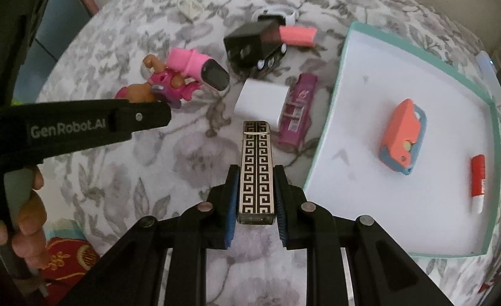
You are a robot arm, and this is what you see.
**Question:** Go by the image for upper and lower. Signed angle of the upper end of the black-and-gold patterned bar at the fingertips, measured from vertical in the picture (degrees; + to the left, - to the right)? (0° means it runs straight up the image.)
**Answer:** -1

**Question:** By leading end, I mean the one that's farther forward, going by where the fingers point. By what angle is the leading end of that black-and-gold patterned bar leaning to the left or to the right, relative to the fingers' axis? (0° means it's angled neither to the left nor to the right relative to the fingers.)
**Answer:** 1° to the right

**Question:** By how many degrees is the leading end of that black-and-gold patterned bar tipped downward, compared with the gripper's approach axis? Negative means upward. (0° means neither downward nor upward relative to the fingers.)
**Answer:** -20

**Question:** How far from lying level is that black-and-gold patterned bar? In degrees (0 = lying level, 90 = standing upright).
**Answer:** 31°

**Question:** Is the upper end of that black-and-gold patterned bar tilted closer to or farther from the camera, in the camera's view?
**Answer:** farther from the camera

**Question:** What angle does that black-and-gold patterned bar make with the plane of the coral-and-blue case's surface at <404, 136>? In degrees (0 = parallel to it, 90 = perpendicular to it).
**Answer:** 32°

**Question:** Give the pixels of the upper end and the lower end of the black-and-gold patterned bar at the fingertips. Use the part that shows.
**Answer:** <257, 120> and <256, 224>

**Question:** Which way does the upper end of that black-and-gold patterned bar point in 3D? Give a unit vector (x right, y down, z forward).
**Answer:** (0.03, -0.70, 0.72)

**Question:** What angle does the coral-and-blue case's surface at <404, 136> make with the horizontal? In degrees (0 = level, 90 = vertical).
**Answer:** 2°

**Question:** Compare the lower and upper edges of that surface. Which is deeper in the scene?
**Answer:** the upper edge

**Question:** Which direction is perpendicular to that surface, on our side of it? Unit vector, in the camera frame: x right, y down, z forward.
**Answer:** (-0.13, -0.23, -0.96)

